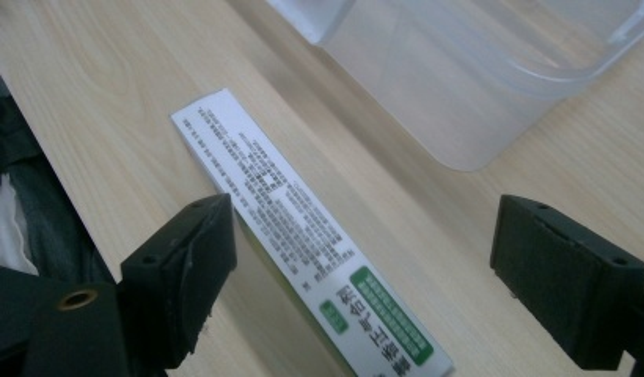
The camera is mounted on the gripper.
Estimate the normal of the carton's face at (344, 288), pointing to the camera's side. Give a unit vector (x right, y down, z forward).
[0.04, -0.40, -0.92]
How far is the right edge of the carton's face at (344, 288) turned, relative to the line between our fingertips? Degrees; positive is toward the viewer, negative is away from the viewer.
-3
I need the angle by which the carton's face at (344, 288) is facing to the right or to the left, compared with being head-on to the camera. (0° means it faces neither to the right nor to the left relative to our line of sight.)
6 deg right
